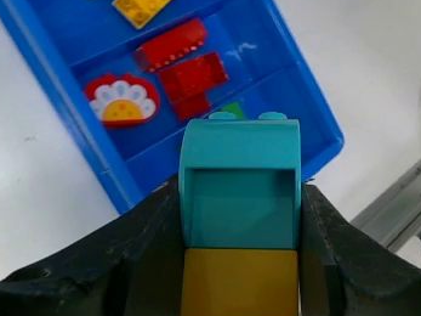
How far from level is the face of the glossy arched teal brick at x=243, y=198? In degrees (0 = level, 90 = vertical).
33°.
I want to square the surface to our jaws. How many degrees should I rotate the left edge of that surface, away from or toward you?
Turn it toward me by 2°.
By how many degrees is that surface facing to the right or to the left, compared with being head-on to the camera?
Left by 4°.
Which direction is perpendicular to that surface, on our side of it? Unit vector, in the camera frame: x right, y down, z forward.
(-0.14, -0.05, -0.99)
